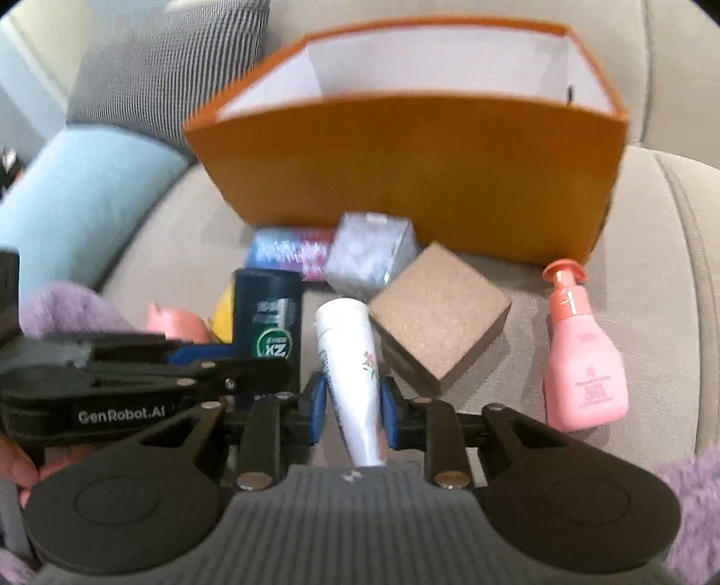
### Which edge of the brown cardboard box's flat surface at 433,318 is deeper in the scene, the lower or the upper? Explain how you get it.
Normal (right, down, forward): [-0.25, -0.43, -0.87]
Result: Upper

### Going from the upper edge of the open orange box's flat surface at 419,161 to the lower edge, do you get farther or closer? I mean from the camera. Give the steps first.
Normal (right, down, forward): [-0.33, 0.84, -0.42]
Result: Farther

